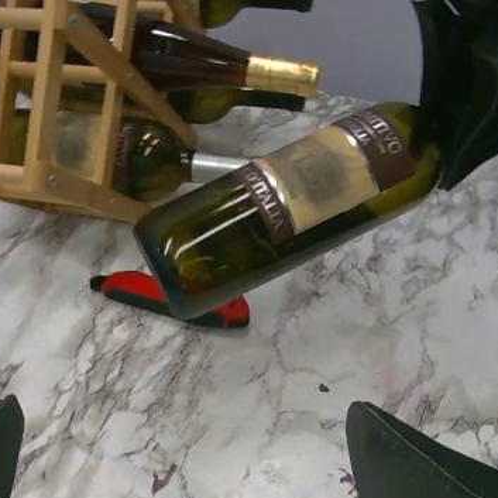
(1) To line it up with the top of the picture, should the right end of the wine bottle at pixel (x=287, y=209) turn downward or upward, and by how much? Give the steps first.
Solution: Ends: right (x=435, y=130); left (x=156, y=280)
Result: turn it down by 28°
